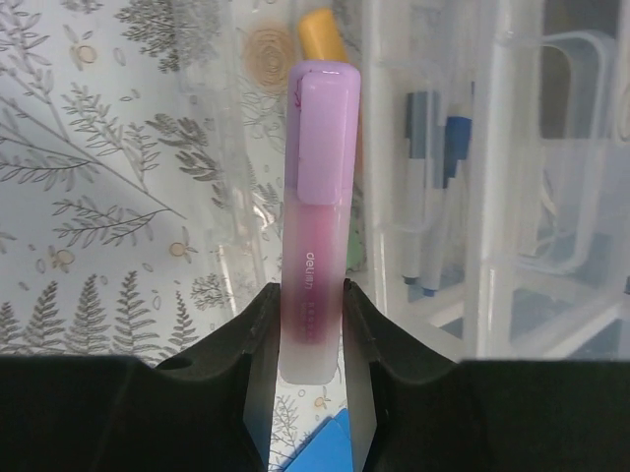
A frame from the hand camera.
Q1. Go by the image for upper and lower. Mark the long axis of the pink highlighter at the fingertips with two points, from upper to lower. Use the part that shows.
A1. (326, 61) and (307, 384)

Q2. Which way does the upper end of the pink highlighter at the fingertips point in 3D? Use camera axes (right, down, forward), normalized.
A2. x=0.06, y=-0.97, z=-0.22

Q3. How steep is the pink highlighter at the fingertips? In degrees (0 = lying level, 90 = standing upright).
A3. 1°

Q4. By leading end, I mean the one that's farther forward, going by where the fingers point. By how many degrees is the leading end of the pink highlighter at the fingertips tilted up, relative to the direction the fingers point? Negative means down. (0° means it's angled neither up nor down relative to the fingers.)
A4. 53

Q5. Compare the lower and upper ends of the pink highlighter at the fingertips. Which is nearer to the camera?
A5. Upper

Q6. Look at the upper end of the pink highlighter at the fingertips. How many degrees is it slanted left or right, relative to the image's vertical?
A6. 3° right

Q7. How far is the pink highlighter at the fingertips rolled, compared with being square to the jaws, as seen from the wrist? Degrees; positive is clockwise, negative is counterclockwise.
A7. 4

